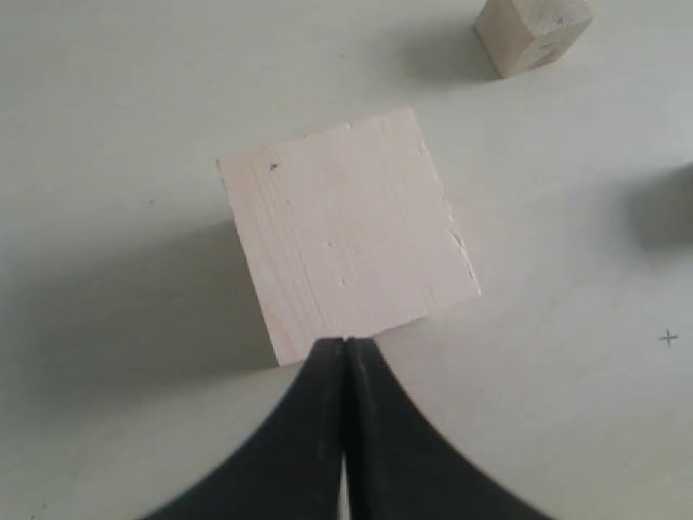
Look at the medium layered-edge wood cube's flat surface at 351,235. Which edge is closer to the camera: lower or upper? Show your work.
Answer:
Normal (right, down, forward): [0.11, -0.21, -0.97]
Result: The lower edge.
